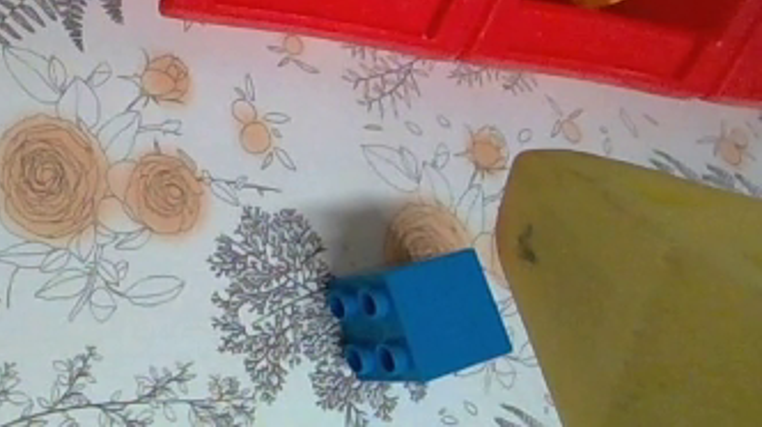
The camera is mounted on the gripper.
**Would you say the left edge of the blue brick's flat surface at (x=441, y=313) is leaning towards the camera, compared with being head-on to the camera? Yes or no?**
yes

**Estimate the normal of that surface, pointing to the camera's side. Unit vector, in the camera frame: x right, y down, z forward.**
[0.60, -0.15, -0.78]

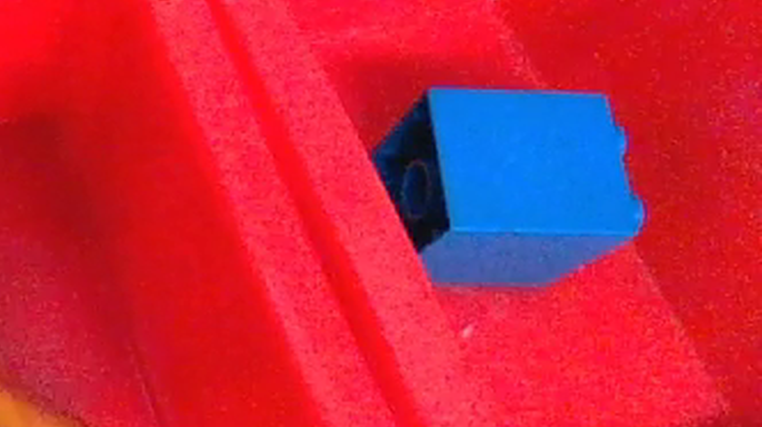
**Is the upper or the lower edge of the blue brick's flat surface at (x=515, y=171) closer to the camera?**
lower

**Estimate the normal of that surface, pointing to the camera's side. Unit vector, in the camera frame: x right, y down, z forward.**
[0.37, -0.37, -0.85]

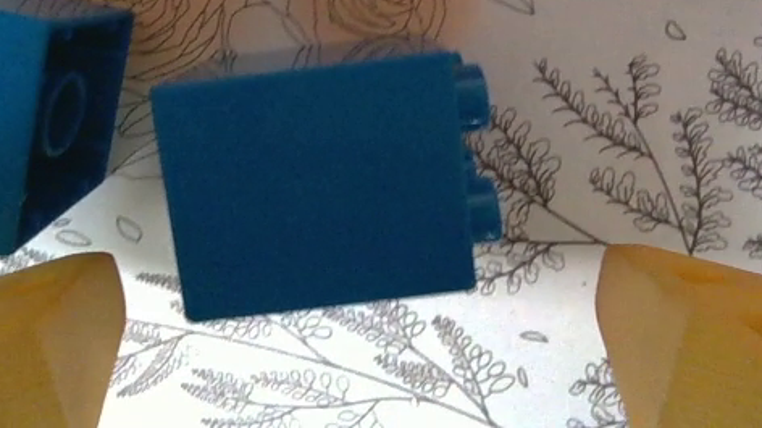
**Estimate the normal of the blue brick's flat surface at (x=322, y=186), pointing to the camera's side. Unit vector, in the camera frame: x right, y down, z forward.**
[0.04, 0.34, -0.94]

